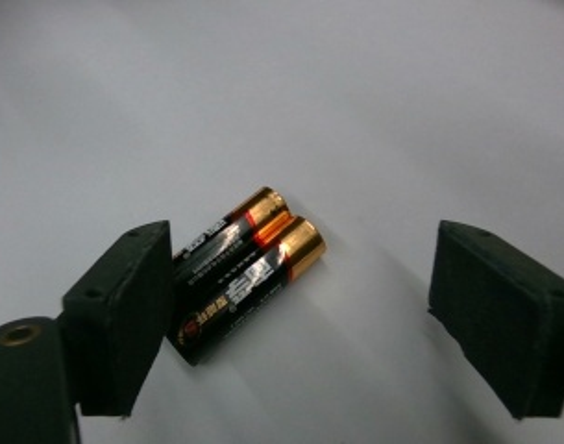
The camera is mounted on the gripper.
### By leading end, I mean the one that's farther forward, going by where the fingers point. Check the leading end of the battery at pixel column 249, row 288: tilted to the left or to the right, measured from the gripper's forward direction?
right

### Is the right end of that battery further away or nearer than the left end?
further away

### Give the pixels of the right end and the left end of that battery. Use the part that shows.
column 316, row 230 and column 178, row 349

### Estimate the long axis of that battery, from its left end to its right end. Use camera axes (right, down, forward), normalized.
x=0.74, y=-0.60, z=0.31

